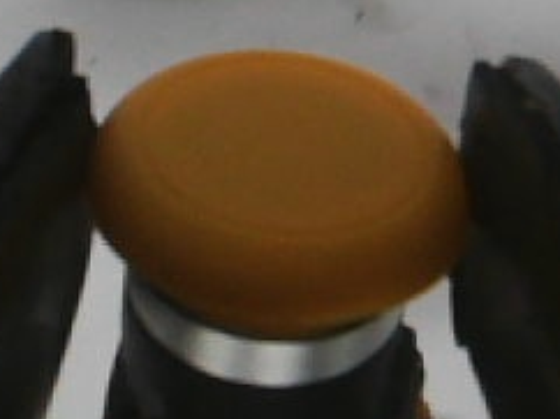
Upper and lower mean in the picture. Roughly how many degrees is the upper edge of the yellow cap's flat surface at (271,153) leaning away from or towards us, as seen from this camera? Away by 50°
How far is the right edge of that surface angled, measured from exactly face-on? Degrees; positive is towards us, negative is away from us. -7
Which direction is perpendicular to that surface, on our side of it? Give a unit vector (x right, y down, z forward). x=0.09, y=-0.73, z=-0.68
